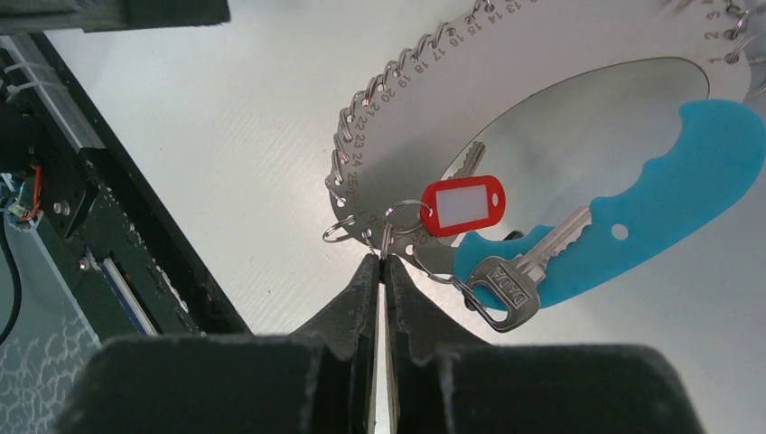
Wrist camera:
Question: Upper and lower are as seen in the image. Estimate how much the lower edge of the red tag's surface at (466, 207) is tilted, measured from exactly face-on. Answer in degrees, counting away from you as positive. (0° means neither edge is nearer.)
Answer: 4

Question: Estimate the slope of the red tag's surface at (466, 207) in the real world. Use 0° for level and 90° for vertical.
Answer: 29 degrees.

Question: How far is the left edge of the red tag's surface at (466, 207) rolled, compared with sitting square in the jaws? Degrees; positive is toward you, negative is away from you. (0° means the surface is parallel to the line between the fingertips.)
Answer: 4

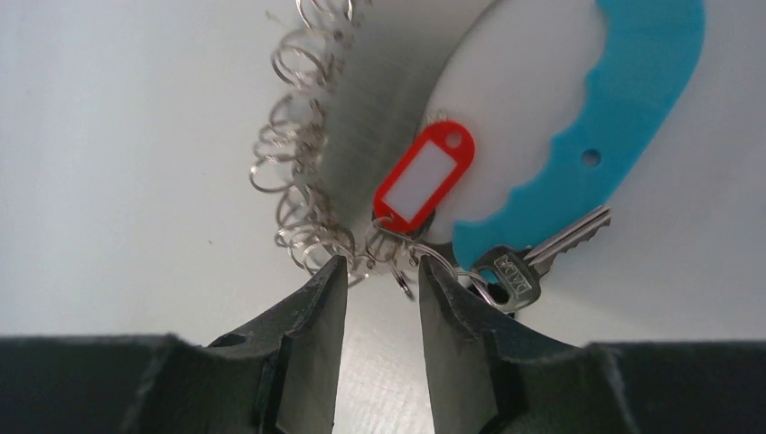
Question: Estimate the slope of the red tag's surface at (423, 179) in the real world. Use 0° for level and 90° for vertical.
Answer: 7 degrees.

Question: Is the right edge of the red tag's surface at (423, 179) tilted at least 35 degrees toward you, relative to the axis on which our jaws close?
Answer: No.

